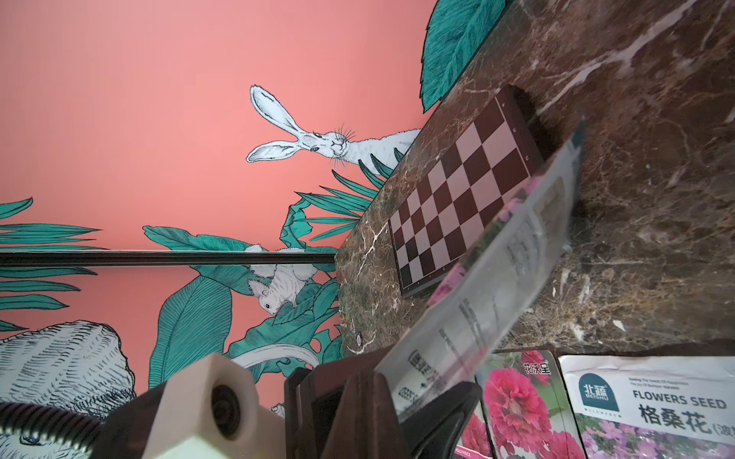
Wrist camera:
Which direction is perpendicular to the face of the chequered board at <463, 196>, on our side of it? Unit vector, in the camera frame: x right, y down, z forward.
[-0.92, -0.02, -0.39]
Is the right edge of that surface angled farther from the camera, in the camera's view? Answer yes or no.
No
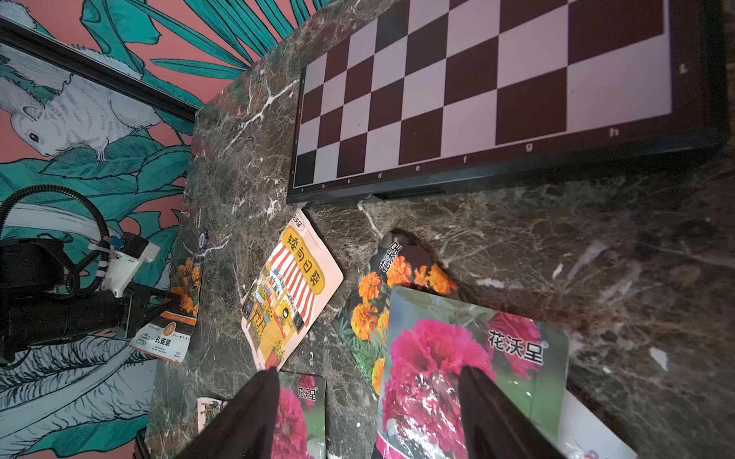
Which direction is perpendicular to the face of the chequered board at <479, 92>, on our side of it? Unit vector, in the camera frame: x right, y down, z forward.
[-0.62, -0.15, -0.77]
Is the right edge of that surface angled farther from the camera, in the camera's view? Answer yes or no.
No
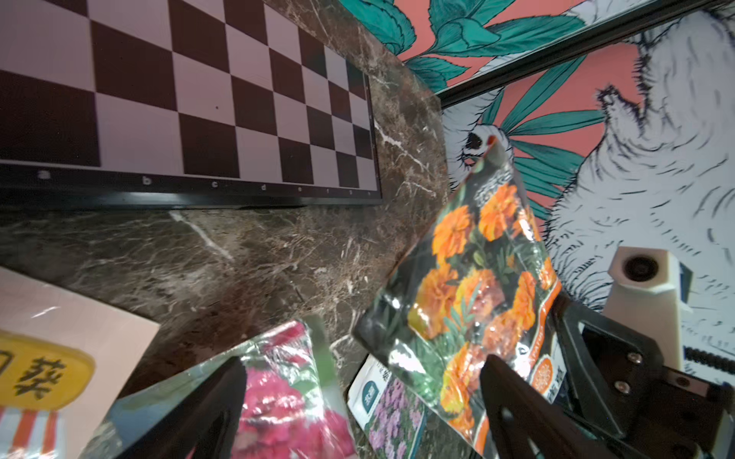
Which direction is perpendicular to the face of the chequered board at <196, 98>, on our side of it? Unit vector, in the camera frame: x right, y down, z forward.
[0.81, -0.10, -0.58]
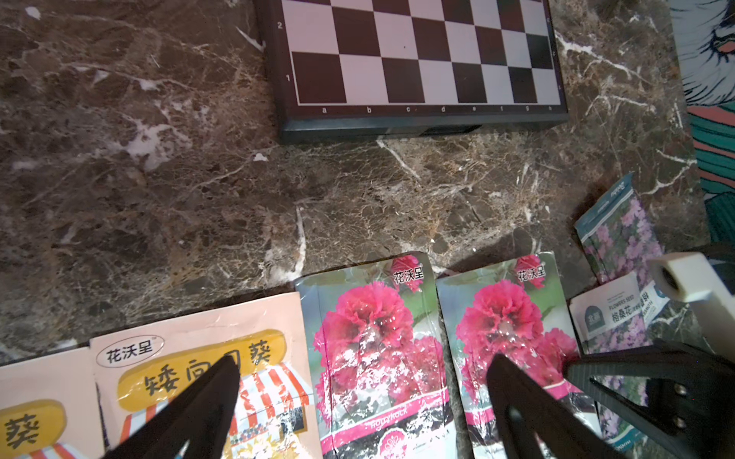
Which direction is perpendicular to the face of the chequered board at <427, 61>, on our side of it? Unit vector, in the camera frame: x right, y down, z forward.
[0.37, -0.05, -0.93]
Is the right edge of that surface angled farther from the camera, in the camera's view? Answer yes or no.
Yes
